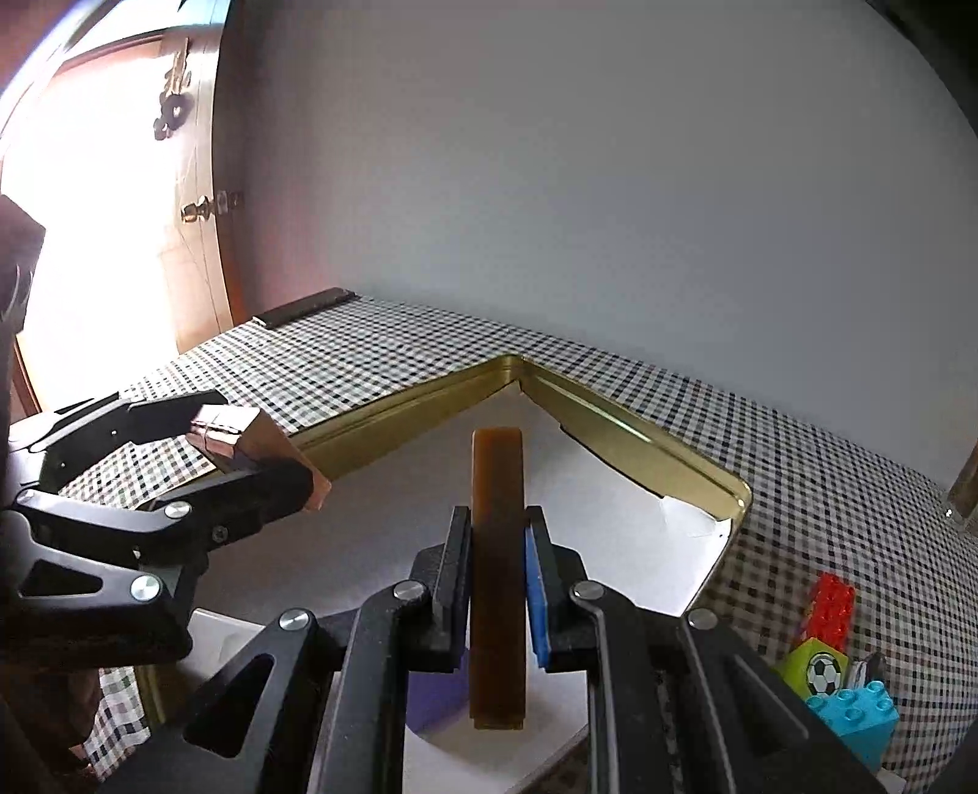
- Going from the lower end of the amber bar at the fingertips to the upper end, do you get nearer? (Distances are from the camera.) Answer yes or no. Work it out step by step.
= Ends: upper (497,427); lower (497,729)
Axis, lower to upper (right, down, forward): (0.01, -0.81, 0.58)
Result: no
